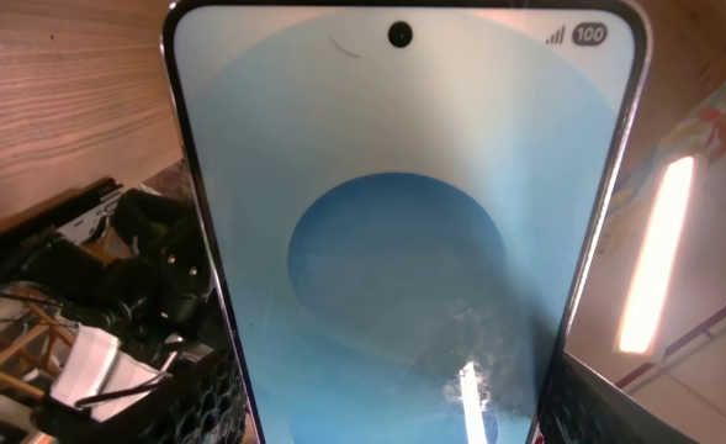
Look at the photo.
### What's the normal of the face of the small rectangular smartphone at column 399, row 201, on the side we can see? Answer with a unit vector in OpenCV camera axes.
(-0.11, 0.42, -0.90)

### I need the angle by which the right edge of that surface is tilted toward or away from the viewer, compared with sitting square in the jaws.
2° toward

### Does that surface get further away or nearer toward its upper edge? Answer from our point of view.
nearer

